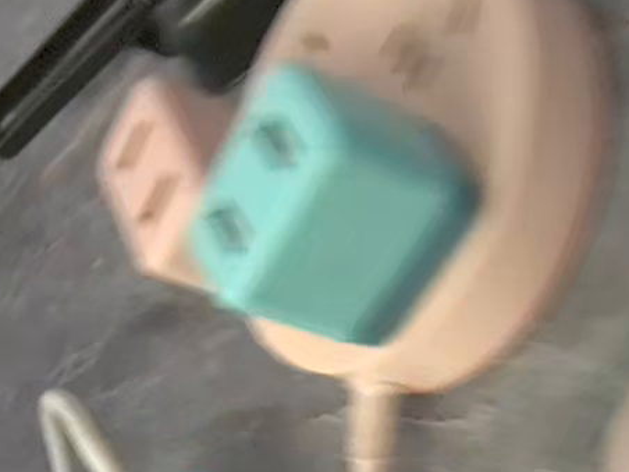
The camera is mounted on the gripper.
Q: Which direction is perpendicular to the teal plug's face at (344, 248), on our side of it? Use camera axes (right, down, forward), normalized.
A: (0.40, 0.59, -0.70)
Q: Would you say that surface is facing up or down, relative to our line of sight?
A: down
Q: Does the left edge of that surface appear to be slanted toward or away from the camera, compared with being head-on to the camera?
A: toward the camera
